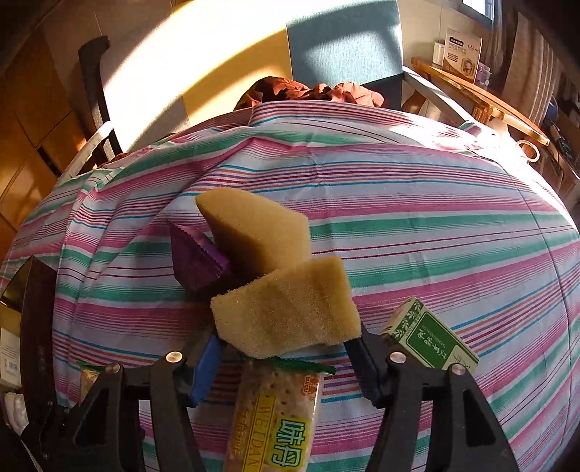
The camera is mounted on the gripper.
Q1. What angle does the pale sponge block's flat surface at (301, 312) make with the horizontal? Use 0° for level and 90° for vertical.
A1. 22 degrees

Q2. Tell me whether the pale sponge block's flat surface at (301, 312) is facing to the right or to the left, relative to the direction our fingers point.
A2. left

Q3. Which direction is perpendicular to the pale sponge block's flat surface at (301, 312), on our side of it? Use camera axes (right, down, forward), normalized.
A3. [-0.19, -0.20, -0.96]

